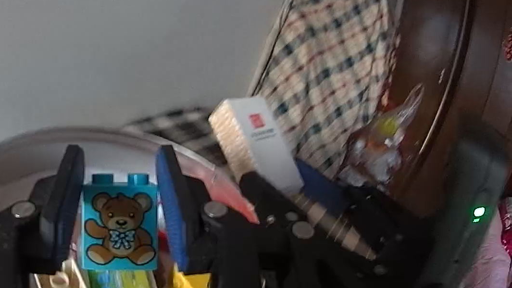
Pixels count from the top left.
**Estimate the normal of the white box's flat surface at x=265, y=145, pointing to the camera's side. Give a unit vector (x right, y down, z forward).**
[0.63, -0.39, -0.67]

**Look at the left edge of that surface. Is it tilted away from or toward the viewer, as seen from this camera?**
Toward

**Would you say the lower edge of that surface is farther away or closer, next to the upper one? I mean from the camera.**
Closer

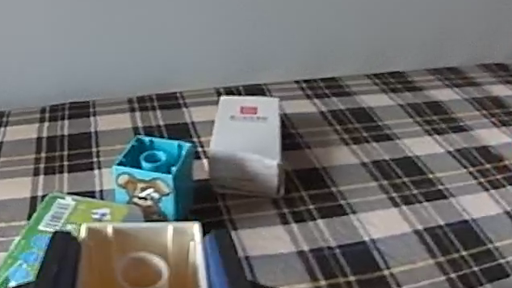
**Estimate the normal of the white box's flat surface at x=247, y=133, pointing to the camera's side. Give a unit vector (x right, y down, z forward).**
[0.06, -0.85, -0.53]

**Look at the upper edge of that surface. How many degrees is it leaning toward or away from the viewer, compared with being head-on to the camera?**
59 deg away

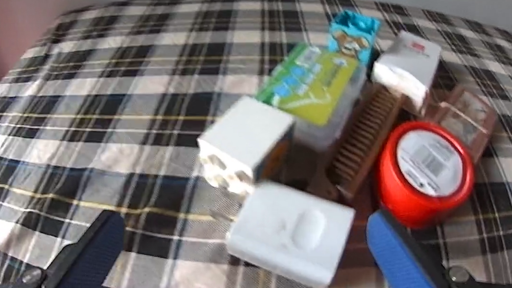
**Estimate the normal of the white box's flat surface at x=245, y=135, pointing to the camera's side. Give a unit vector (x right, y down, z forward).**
[-0.01, -0.63, -0.78]

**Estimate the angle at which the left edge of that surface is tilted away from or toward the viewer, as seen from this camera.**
3 deg away

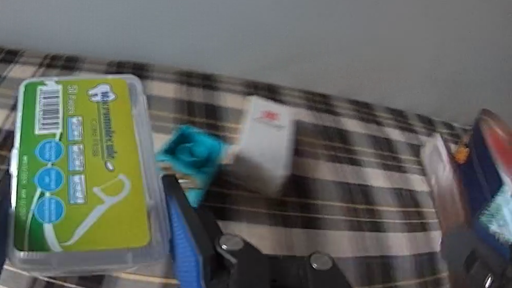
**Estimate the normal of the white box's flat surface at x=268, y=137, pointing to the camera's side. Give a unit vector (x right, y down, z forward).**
[0.34, -0.70, -0.63]

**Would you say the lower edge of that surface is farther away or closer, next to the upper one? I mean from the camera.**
Closer

